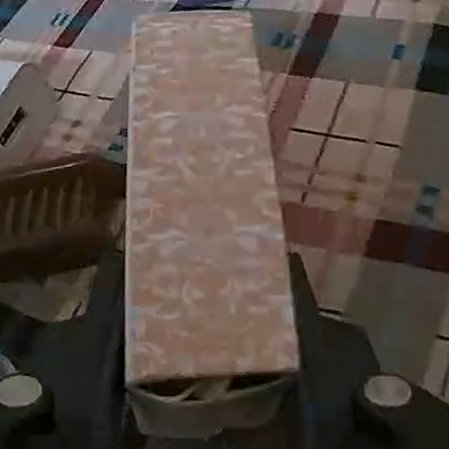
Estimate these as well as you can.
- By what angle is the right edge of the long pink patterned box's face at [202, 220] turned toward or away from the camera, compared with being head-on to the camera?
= Toward by 6°
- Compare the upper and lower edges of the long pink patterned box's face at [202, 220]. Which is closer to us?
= Lower
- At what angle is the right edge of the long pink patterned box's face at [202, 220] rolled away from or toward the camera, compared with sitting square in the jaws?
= Toward by 6°
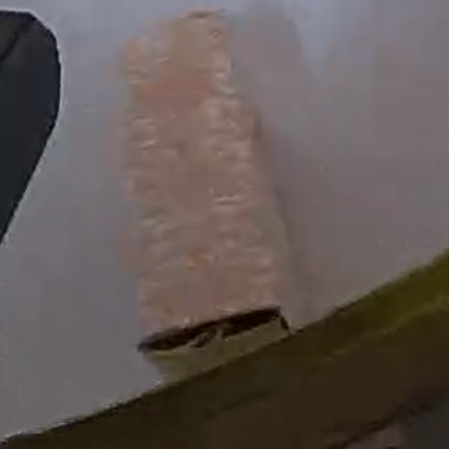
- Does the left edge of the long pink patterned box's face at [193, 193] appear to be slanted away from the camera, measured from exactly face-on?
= Yes
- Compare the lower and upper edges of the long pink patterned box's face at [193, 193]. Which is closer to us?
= Lower
